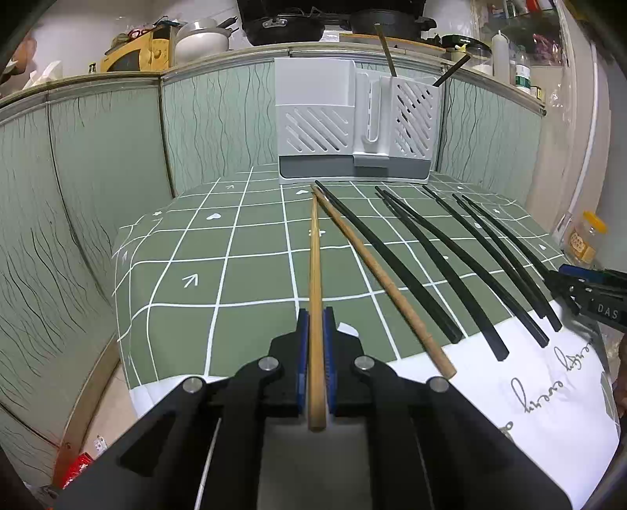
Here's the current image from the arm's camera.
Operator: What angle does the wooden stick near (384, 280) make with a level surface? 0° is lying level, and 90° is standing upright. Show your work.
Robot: Ends: upper (310, 186); lower (451, 377)
Axis, lower to upper (right, down, forward): x=-0.29, y=-0.58, z=0.76
Up: x=0.01, y=-0.82, z=-0.57
Result: 2°
